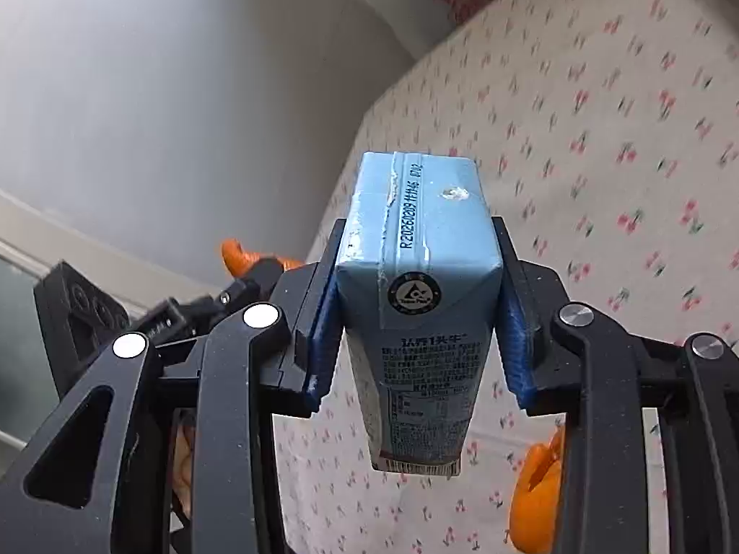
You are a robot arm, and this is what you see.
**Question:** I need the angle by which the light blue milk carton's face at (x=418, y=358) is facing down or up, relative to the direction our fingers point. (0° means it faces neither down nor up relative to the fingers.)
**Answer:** 6 degrees down.

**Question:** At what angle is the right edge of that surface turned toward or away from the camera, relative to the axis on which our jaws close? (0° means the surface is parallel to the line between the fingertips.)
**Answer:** 2 degrees away from the camera.

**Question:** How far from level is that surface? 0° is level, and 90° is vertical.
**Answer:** 74 degrees.

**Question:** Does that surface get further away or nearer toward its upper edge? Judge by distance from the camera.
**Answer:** Nearer.

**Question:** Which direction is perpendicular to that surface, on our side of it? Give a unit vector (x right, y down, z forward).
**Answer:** x=-0.07, y=0.65, z=-0.76

